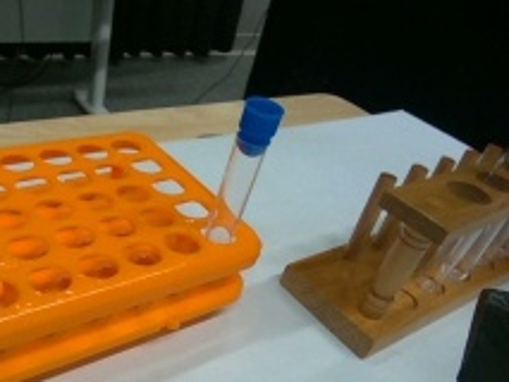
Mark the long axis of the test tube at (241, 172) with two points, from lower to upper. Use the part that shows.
(215, 242) and (268, 98)

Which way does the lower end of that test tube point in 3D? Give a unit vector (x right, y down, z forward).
x=-0.31, y=0.78, z=0.54

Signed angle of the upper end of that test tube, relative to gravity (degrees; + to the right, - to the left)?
3

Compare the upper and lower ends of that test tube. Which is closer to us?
Upper

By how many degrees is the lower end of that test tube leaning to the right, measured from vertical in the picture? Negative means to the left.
-20

